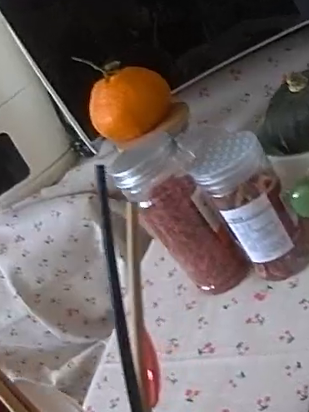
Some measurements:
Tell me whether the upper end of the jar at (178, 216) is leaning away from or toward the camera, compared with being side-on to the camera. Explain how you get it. Ends: upper (128, 143); lower (230, 288)
Axis, lower to upper (right, down, forward): (-0.54, -0.74, -0.40)
Result: Toward
